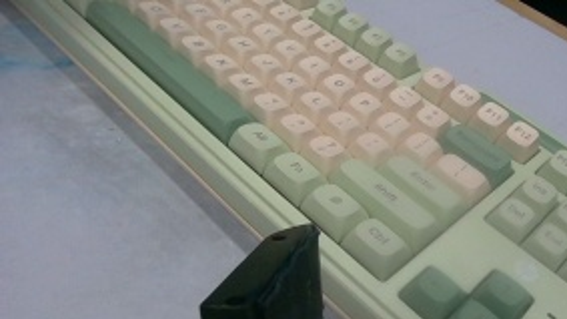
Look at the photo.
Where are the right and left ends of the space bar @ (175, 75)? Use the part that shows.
(241, 132) and (92, 3)
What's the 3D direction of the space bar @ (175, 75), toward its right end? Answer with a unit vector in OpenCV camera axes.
[0.61, 0.53, -0.59]
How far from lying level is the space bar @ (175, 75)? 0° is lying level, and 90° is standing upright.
0°
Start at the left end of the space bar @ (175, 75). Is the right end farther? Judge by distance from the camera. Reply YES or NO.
NO
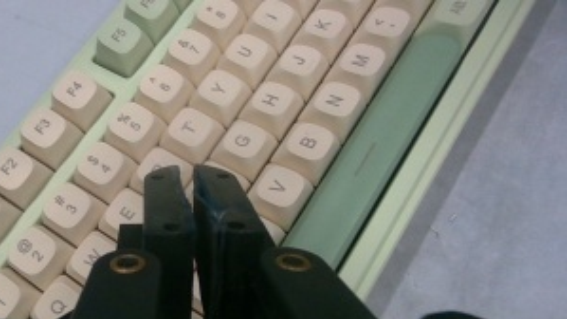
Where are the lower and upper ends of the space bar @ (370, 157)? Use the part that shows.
(307, 257) and (447, 35)
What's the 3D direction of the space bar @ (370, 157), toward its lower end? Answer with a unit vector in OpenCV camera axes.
[-0.49, 0.74, -0.46]
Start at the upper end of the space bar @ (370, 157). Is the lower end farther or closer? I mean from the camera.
closer
